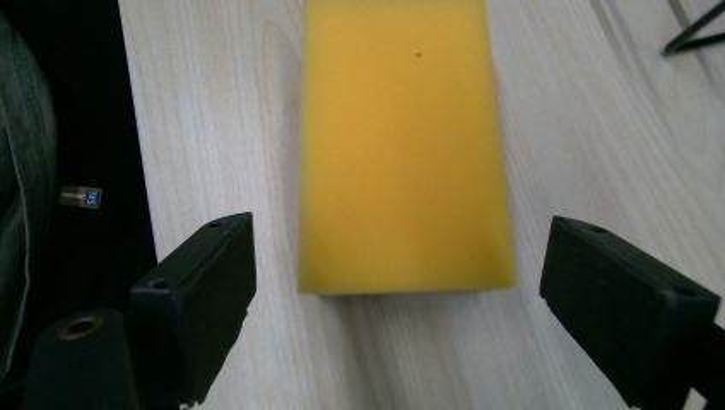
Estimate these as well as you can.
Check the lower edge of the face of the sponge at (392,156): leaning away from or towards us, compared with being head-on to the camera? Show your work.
Normal (right, down, forward): (-0.02, -0.21, -0.98)
Result: towards
